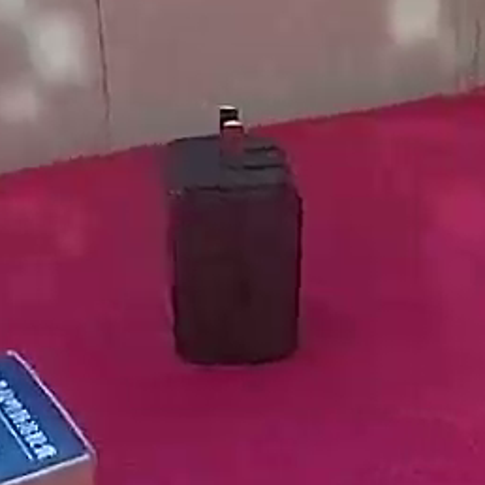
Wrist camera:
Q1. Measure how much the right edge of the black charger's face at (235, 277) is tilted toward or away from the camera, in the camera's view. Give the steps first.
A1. Normal (right, down, forward): (0.13, 0.47, -0.88)
Result: 8 deg away from the camera

